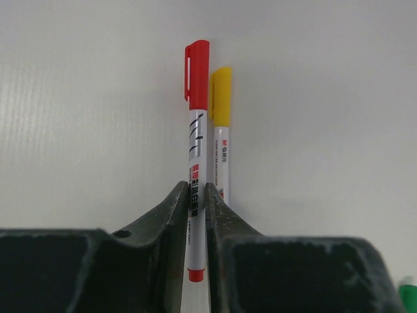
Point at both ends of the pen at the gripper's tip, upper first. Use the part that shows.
(198, 39) and (196, 281)
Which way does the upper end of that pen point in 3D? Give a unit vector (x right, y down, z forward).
x=0.00, y=-1.00, z=0.08
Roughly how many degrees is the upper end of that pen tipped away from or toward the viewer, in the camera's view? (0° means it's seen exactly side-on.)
Away by 5 degrees
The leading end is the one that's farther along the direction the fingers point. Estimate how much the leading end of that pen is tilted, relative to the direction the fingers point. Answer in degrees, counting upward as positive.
36
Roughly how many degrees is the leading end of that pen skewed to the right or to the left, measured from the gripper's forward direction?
0 degrees
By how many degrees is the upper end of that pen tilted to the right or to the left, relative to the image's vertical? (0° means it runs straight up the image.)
0 degrees
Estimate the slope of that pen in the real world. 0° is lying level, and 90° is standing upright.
1 degree
